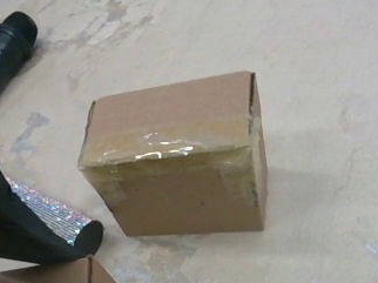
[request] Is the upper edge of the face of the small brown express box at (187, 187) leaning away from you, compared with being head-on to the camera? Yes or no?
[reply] No.
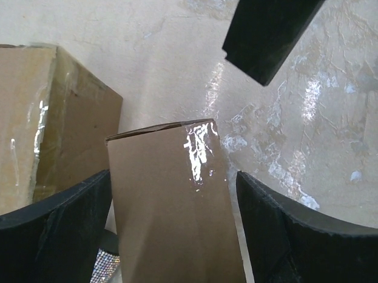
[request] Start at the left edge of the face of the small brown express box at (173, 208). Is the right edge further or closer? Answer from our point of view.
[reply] Closer.
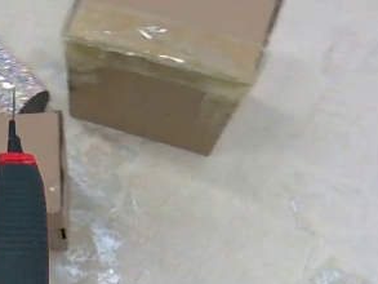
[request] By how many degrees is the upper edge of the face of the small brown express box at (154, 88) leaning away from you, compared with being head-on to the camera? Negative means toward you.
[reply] -60
